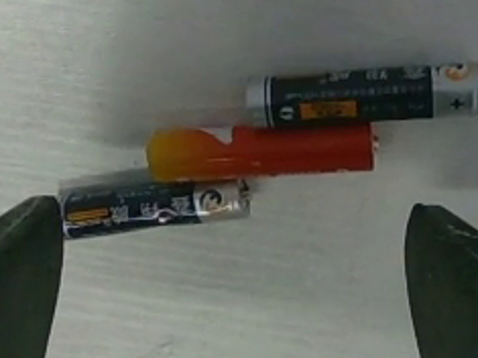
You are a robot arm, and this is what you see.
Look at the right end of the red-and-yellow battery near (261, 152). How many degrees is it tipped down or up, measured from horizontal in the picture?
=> 1° up
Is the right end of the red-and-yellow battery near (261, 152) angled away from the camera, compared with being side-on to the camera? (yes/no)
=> No
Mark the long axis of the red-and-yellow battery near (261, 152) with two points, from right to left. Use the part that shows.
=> (375, 150) and (147, 155)
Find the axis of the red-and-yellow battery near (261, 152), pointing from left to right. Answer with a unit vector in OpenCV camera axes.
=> [0.98, -0.01, -0.20]
